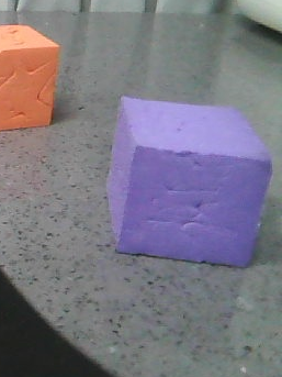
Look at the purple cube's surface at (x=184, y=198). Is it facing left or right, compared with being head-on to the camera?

Right.

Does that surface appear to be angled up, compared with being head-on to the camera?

No.

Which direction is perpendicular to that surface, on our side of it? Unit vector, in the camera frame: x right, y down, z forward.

x=0.11, y=0.51, z=-0.86

